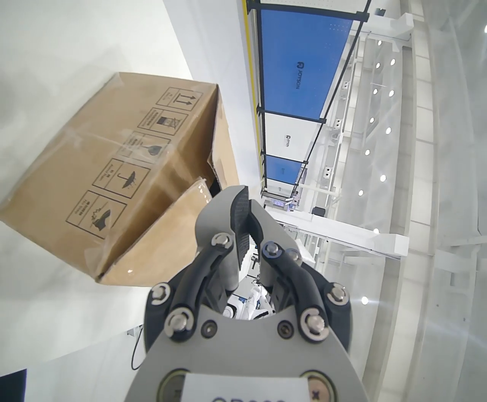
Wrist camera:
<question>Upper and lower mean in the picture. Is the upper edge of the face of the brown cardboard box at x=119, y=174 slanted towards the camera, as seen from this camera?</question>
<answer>Nope.</answer>
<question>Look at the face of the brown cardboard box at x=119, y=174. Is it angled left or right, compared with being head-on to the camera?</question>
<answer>Left.</answer>
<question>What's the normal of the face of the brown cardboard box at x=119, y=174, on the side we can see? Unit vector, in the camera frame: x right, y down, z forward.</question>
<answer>(-0.08, -0.41, -0.91)</answer>
